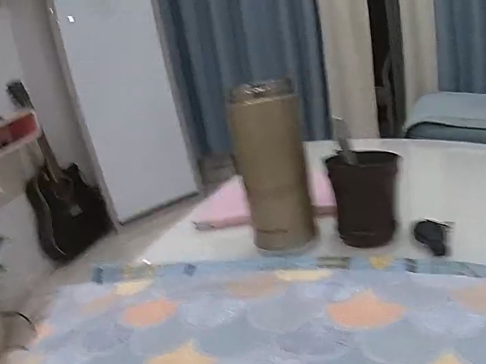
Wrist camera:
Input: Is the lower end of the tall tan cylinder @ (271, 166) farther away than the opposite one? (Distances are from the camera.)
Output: yes
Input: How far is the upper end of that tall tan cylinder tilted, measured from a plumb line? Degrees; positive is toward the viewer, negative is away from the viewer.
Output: 0
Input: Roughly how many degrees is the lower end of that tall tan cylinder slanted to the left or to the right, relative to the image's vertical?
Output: 9° right
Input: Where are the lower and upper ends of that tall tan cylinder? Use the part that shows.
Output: (285, 251) and (258, 82)
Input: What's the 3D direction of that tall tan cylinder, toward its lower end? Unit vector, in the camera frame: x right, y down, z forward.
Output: (0.20, 0.95, 0.24)
